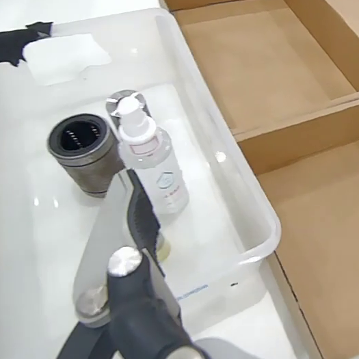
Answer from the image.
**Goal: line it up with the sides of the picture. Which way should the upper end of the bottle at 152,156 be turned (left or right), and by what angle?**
turn it 26 degrees right

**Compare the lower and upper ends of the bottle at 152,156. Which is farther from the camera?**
lower

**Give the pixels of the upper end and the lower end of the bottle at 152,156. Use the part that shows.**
123,97 and 179,212

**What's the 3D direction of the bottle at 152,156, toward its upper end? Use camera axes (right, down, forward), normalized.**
(-0.25, -0.59, -0.77)

